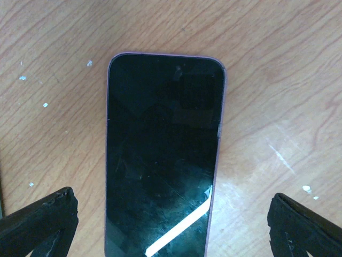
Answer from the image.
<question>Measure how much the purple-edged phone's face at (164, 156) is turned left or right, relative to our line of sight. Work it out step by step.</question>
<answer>Normal (right, down, forward): [-0.08, 0.16, -0.98]
Result: 7° left</answer>
